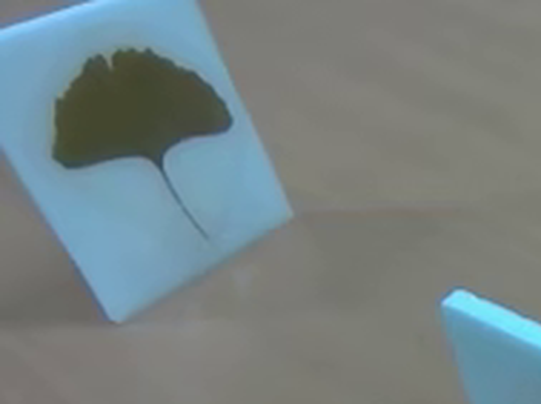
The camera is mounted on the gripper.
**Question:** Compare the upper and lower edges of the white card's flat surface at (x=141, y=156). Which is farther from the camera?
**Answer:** Lower

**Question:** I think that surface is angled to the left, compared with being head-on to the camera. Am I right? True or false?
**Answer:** False

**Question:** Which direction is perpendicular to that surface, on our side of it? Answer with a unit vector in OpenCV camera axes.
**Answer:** [0.57, 0.28, -0.77]

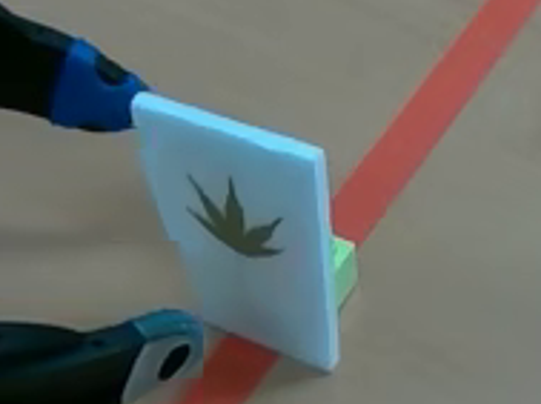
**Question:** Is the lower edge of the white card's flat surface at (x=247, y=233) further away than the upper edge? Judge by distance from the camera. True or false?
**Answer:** True

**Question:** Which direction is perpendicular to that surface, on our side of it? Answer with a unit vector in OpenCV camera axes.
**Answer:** [-0.48, 0.67, -0.56]

